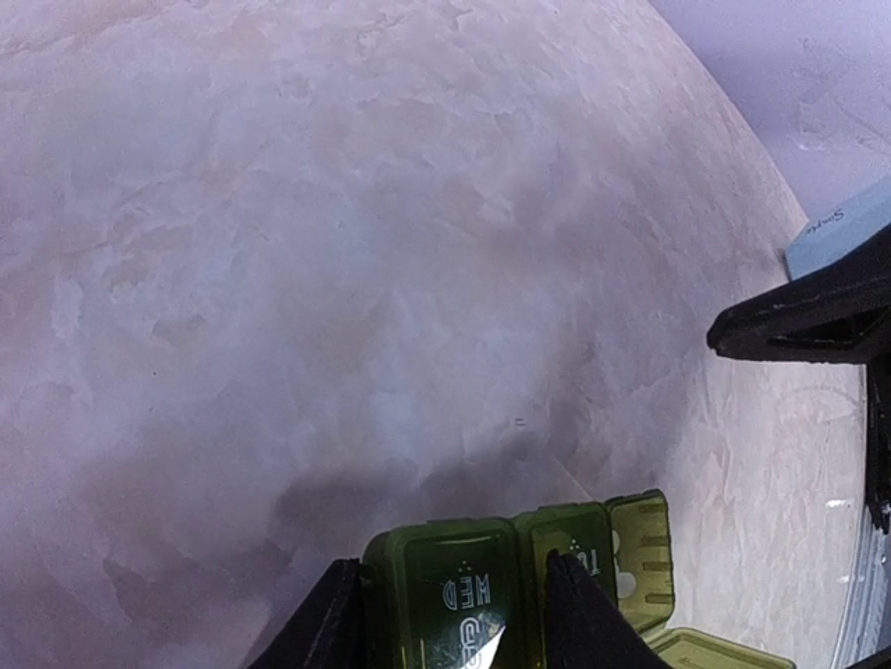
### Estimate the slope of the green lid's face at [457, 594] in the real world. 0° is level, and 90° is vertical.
1°.

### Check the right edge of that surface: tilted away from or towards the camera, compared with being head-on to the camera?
Away.

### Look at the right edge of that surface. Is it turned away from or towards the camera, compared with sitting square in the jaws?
Away.

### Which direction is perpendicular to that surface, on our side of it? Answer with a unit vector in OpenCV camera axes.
x=0.49, y=-0.32, z=-0.81

